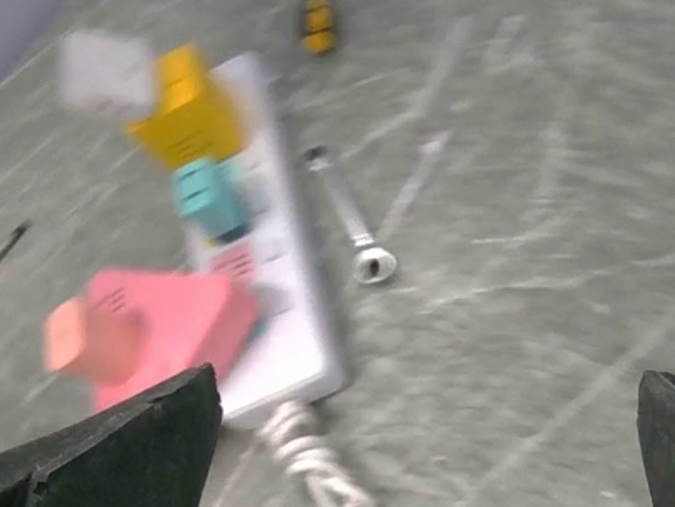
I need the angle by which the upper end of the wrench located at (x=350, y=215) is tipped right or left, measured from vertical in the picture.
left by 26 degrees
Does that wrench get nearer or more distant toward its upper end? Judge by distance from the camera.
more distant
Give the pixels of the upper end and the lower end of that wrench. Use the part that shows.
(x=317, y=146) and (x=382, y=282)
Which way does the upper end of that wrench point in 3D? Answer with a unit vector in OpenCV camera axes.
(-0.31, -0.71, 0.63)
